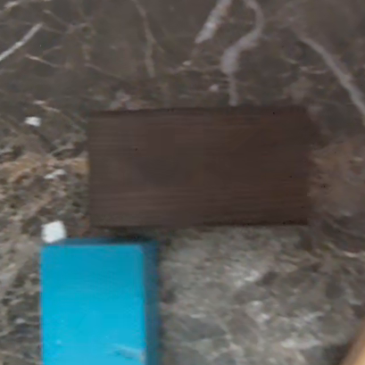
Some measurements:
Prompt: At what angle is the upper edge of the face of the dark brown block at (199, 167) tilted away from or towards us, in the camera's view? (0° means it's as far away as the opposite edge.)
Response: Towards us by 2°

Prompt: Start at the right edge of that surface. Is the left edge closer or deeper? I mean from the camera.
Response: Deeper

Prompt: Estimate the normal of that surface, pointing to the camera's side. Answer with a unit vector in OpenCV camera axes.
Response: x=-0.22, y=0.06, z=-0.97

